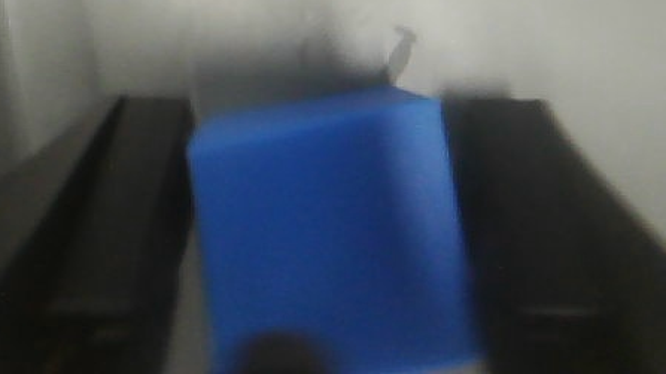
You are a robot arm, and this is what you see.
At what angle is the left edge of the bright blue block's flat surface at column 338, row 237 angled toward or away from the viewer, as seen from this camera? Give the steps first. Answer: Normal (right, down, forward): (0.11, 0.11, -0.99)
Result: 7 deg toward
